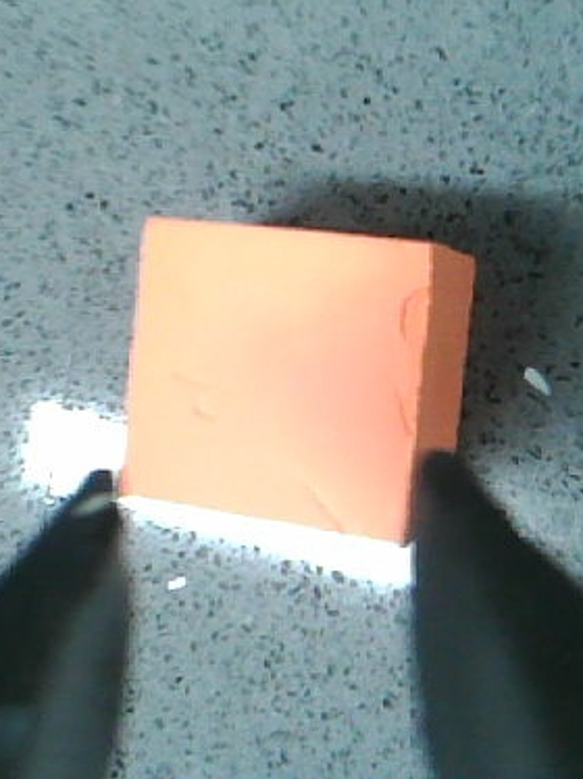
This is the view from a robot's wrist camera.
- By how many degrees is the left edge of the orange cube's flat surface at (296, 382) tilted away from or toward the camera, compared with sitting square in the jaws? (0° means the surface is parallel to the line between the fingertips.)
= away from the camera by 16°
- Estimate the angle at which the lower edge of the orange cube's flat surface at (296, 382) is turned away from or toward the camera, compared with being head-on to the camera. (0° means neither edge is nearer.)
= away from the camera by 7°
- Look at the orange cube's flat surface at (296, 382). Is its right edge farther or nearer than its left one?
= nearer
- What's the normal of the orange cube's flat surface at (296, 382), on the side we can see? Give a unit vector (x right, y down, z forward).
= x=-0.26, y=0.13, z=-0.96
